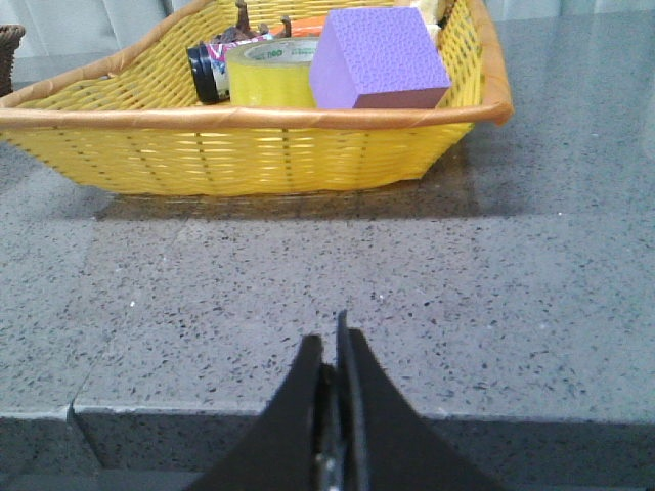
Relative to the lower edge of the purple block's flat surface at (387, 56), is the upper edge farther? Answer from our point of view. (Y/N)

Y

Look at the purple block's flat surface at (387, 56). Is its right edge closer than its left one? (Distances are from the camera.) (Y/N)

N

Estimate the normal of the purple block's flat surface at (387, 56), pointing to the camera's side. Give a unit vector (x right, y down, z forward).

(0.22, -0.38, -0.90)

